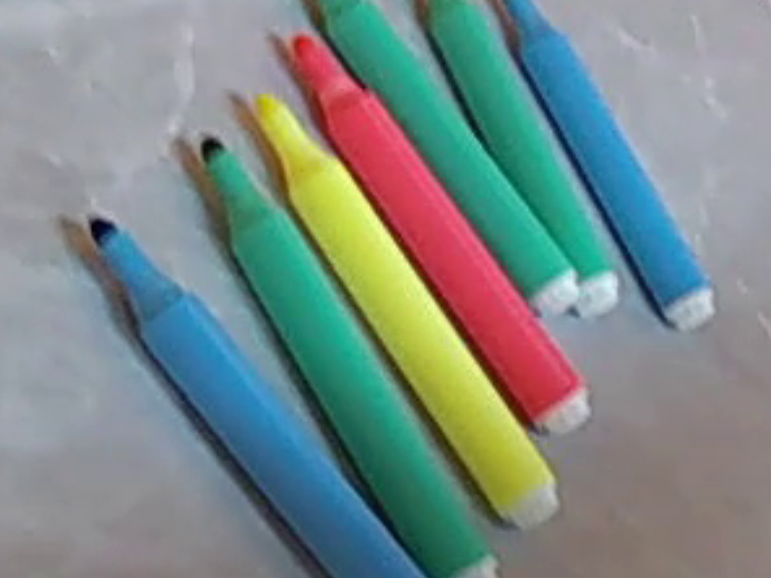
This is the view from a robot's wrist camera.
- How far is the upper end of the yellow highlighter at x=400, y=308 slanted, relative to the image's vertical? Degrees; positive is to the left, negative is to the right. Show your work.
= Ends: upper x=262, y=95; lower x=541, y=522
Result: 33
